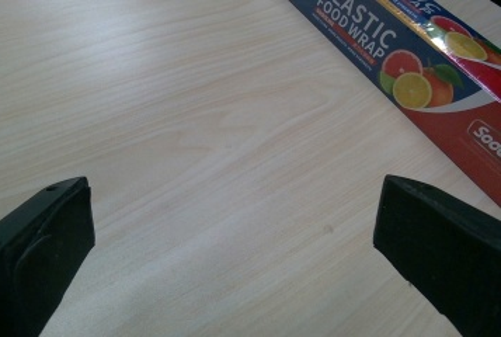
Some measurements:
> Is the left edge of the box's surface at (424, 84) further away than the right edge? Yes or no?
Yes
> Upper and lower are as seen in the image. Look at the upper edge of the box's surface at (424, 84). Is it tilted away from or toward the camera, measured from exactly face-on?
Toward
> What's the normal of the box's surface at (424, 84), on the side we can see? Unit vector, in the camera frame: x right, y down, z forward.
[-0.78, 0.30, -0.55]
